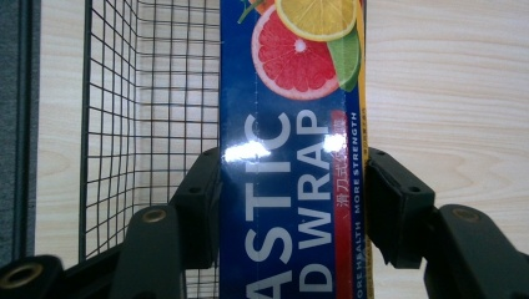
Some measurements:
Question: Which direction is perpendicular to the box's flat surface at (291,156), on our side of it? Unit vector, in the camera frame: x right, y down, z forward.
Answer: [-0.01, -0.11, -0.99]

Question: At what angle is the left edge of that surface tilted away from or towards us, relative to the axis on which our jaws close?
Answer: 0 deg.

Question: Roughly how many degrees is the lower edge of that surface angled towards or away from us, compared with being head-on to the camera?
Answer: Towards us by 5 deg.

